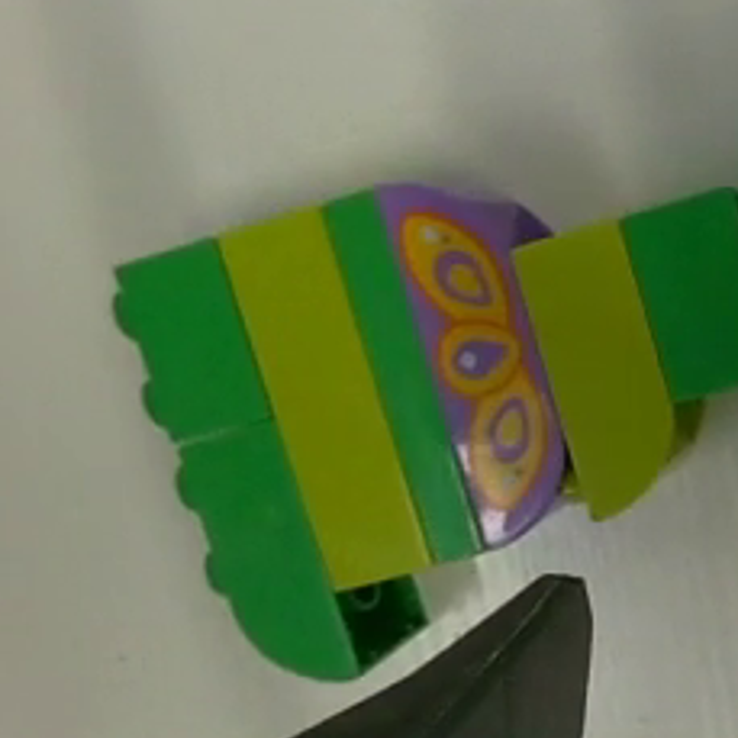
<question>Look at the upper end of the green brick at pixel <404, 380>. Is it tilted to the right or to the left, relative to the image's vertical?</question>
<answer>To the left.</answer>
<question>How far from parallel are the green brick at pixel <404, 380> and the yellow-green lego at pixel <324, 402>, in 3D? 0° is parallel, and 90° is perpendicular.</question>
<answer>0 degrees.</answer>
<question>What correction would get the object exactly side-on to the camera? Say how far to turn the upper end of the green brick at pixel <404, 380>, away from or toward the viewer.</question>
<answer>Turn it 1 degree toward the viewer.</answer>
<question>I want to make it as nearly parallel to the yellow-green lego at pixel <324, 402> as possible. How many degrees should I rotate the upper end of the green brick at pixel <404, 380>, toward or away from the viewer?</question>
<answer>0 degrees.</answer>
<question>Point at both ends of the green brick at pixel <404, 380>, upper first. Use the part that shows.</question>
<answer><348, 196> and <459, 558></answer>
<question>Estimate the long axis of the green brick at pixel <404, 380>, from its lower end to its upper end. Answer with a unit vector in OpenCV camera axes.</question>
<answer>x=-0.27, y=-0.96, z=0.03</answer>
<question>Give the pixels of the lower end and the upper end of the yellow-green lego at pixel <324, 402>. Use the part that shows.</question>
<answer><380, 581> and <267, 217></answer>
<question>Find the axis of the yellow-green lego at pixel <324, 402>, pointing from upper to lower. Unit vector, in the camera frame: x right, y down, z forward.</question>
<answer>x=0.27, y=0.96, z=-0.03</answer>
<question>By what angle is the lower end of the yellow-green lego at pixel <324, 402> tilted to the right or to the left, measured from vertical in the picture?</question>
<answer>17 degrees to the right.</answer>
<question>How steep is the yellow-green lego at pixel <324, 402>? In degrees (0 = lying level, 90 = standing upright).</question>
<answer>0 degrees.</answer>
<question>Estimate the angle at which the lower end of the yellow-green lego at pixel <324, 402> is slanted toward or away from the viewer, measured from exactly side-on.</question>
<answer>1 degree toward the viewer.</answer>
